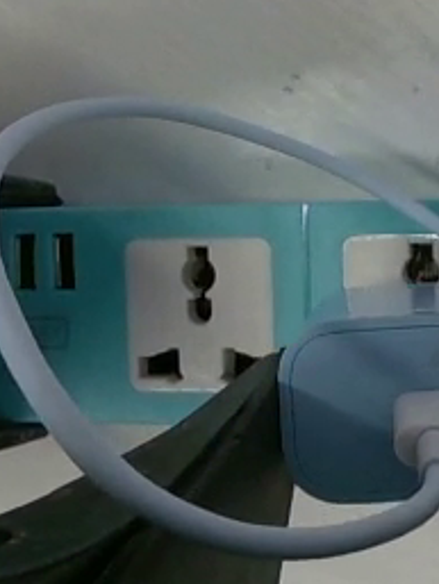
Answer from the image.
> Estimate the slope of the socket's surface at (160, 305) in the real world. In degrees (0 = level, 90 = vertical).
16 degrees
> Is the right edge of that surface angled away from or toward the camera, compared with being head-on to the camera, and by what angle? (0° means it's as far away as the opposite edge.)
Toward by 27 degrees
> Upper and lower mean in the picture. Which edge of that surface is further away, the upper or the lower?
Lower
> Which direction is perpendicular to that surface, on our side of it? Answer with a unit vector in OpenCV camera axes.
x=-0.39, y=0.13, z=-0.91
